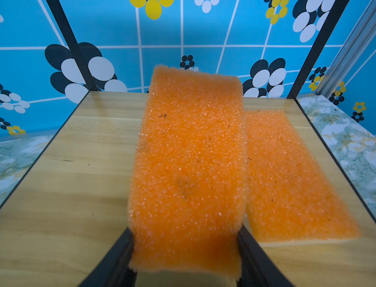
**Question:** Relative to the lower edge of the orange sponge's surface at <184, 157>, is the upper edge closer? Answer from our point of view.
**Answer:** No.

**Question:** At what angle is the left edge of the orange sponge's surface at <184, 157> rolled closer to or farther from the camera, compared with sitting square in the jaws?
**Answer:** Closer to the camera by 2°.

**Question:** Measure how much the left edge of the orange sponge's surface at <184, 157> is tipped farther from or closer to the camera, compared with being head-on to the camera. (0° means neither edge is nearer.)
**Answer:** Closer to the camera by 3°.

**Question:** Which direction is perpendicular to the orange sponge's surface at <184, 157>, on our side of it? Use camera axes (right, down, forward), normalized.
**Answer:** (0.06, -0.42, -0.91)

